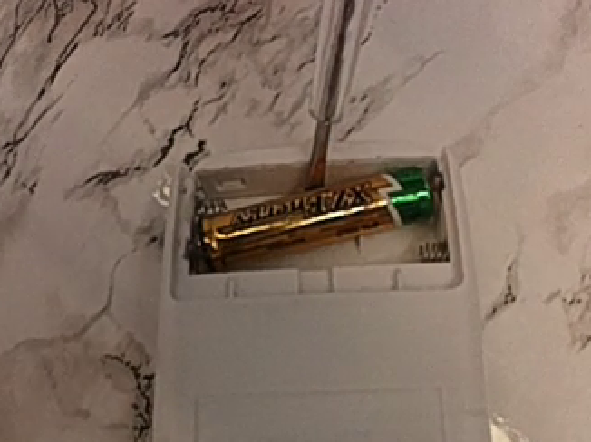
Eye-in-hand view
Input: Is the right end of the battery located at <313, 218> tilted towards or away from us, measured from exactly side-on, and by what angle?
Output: 4 deg away
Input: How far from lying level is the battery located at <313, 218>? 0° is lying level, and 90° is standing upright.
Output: 7 deg
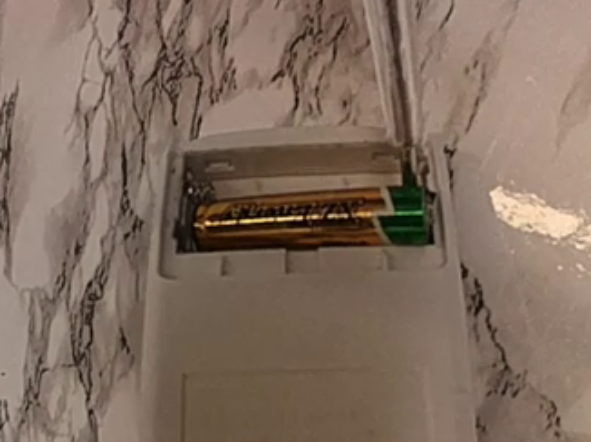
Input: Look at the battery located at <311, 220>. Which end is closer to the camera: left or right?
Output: right
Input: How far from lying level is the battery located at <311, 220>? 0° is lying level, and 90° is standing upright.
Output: 20 deg
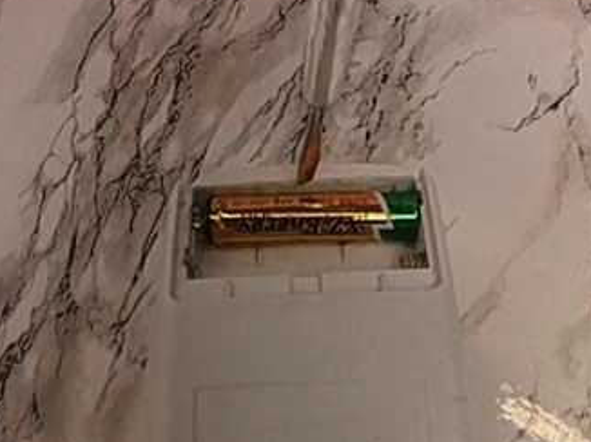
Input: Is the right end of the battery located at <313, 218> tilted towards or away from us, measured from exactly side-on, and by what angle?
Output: 3 deg towards
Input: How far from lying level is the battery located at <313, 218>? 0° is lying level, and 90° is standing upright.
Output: 11 deg
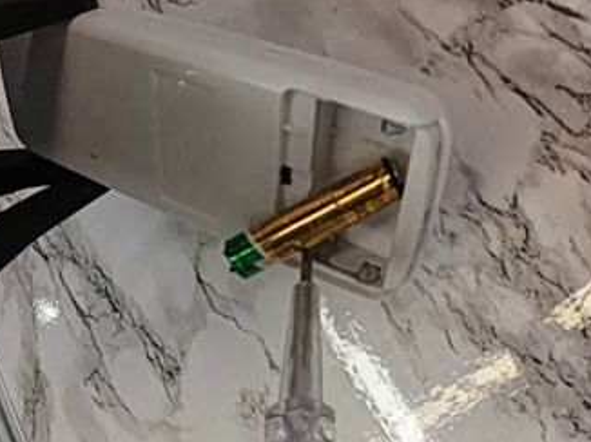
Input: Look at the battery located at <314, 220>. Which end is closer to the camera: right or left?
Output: right
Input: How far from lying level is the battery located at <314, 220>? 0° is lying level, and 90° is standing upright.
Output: 13 deg
